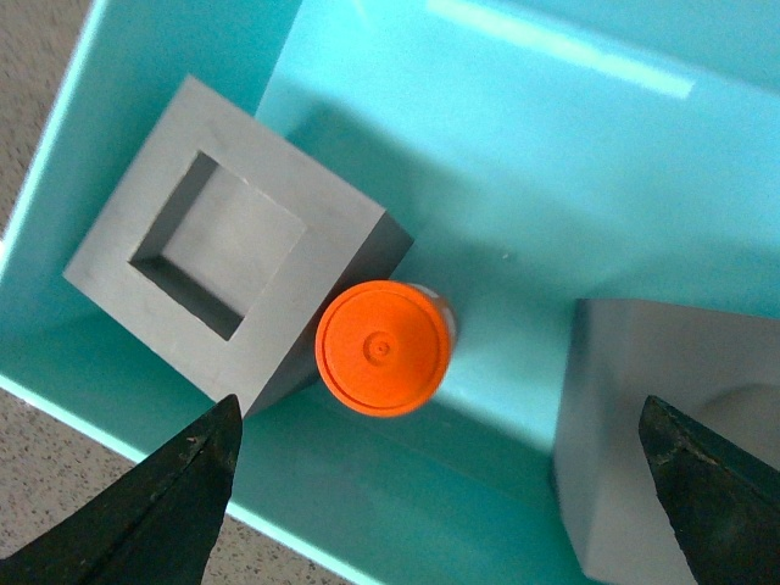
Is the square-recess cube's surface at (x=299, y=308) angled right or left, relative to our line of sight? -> Left
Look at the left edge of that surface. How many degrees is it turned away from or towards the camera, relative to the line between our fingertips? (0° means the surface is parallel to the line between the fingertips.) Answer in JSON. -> {"direction": "away", "degrees": 10}
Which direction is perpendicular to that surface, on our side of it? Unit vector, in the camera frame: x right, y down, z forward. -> x=-0.17, y=-0.03, z=-0.98
